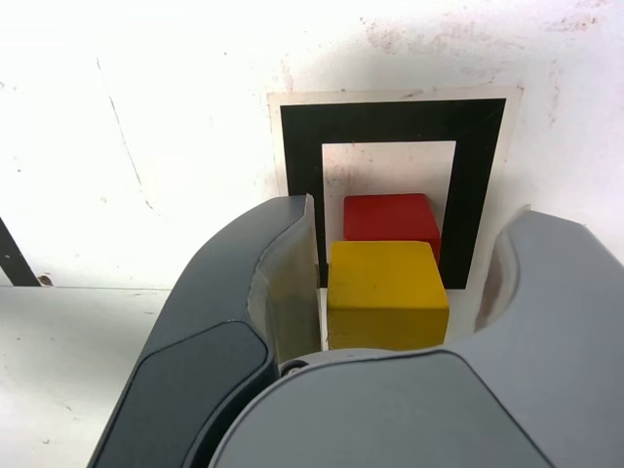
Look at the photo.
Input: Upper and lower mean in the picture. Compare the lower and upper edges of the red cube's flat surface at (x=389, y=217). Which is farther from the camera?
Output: upper
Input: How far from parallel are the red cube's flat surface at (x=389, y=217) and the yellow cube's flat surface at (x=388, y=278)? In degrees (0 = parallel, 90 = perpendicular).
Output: 1°
